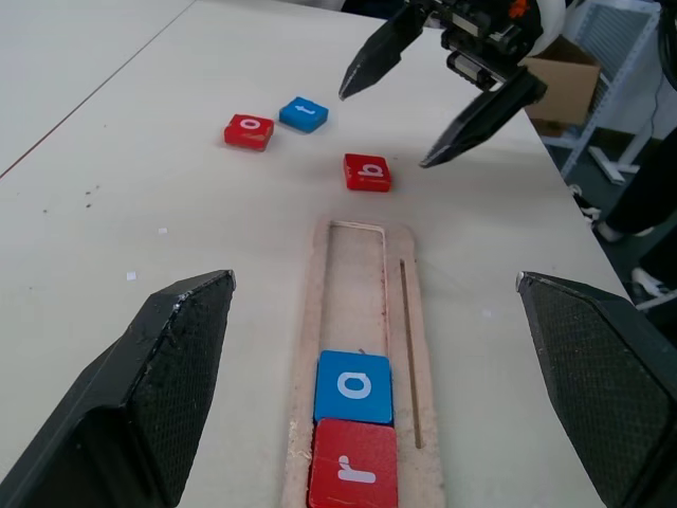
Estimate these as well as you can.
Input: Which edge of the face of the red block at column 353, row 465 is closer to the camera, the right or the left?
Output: Left.
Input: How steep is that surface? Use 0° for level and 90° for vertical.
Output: 1 degree.
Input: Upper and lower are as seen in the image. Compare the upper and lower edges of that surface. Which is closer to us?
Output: Lower.
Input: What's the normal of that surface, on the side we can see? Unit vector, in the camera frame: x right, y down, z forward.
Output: x=0.13, y=-0.70, z=-0.71
